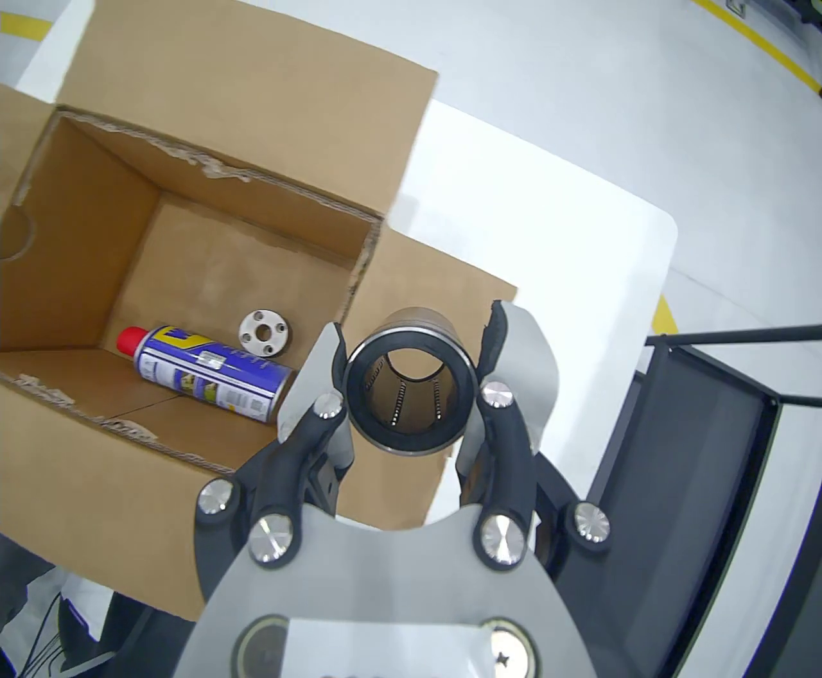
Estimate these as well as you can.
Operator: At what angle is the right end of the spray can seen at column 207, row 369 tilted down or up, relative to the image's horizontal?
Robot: 21° down
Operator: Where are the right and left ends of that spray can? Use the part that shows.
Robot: column 281, row 397 and column 119, row 335
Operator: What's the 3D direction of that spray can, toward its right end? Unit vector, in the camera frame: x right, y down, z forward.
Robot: x=0.93, y=0.35, z=0.10
